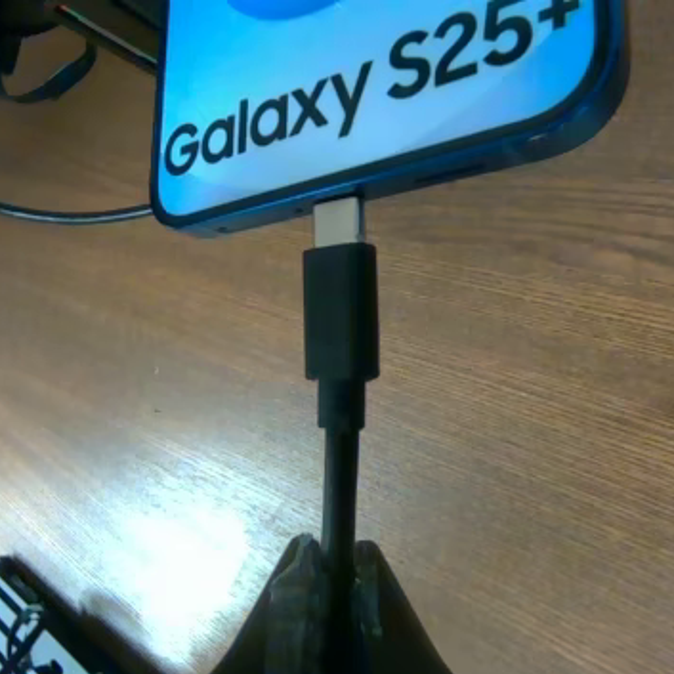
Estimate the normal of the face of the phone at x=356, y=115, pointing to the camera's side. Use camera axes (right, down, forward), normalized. x=-0.56, y=-0.10, z=-0.82
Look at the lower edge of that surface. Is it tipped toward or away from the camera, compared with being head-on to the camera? Toward the camera
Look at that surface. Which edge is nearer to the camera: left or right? The right edge
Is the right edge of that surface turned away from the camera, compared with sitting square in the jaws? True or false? False
